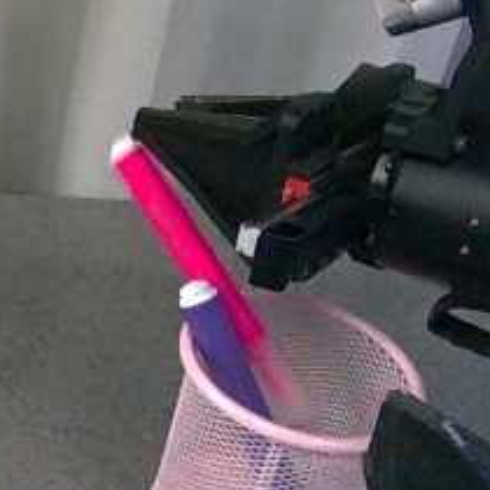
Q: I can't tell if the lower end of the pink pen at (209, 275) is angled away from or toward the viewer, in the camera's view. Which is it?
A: away
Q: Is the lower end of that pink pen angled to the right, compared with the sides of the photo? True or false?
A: true
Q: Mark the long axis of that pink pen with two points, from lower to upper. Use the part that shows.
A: (308, 419) and (117, 140)
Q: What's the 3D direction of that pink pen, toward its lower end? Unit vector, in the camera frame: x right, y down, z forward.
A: x=0.38, y=0.63, z=0.68
